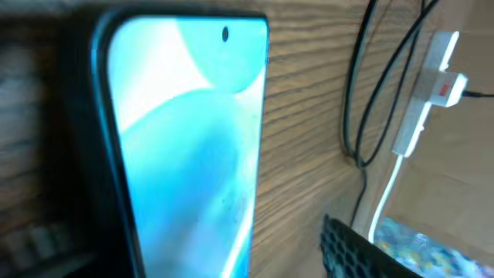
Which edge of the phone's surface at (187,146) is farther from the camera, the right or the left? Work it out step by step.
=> Normal (right, down, forward): [0.77, 0.30, -0.56]
Result: right
